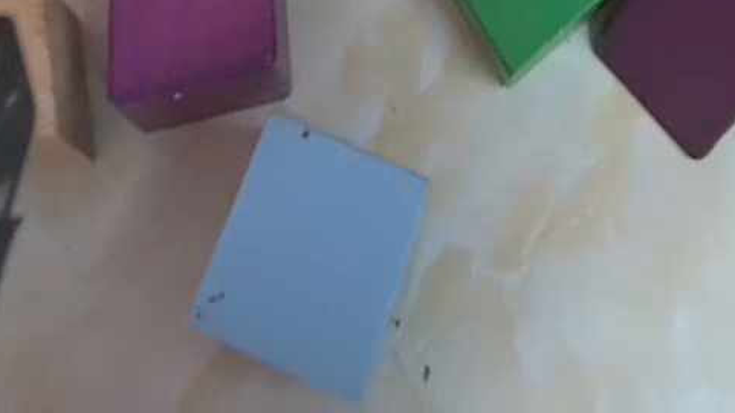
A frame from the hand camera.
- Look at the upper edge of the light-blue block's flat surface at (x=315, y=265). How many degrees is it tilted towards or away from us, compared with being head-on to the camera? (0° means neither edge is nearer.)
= 2° away
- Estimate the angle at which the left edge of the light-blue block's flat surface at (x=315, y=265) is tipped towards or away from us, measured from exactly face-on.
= 6° away
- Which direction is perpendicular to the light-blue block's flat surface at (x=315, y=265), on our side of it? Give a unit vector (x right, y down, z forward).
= (-0.07, -0.07, -1.00)
